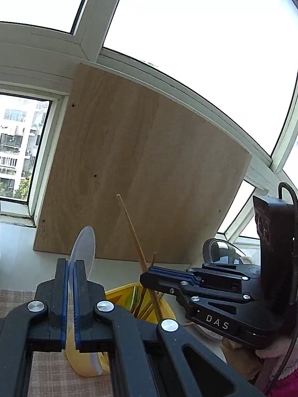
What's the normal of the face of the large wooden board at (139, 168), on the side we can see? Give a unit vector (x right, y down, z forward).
(0.44, 0.43, -0.78)
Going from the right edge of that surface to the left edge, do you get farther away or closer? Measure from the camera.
closer
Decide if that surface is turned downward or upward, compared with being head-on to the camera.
downward
